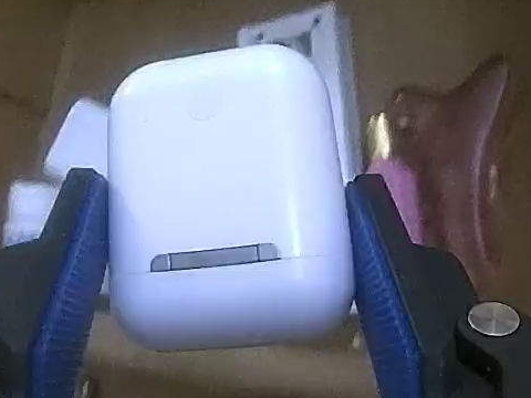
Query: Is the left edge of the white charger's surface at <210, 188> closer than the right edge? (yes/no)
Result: No
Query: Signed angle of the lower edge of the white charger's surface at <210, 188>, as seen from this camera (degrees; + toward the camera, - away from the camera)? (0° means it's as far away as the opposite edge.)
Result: 17
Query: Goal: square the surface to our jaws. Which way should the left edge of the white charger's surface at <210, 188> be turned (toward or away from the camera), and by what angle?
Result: Turn it toward the camera by 16 degrees
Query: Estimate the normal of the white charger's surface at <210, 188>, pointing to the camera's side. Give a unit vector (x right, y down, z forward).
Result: x=-0.22, y=-0.27, z=-0.94
